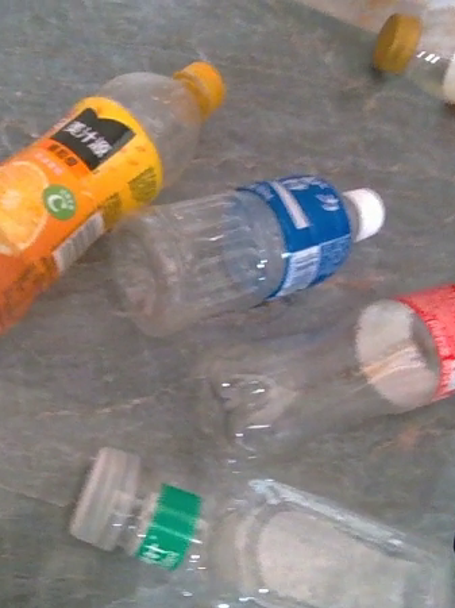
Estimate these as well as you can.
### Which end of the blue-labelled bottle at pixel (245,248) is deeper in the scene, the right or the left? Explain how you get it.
Ends: left (117,290); right (383,204)
Axis, right to left (right, down, forward): x=-0.84, y=0.31, z=-0.45
Result: Right.

